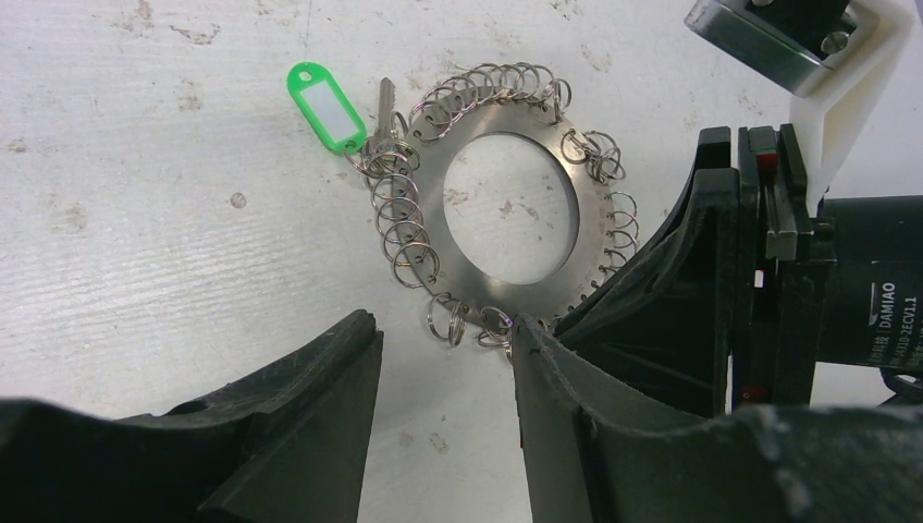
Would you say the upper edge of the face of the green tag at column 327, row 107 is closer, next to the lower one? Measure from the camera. nope
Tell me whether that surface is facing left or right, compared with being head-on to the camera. right
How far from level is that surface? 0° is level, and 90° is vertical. 4°
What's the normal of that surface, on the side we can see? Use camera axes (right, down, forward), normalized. x=0.38, y=-0.11, z=-0.92
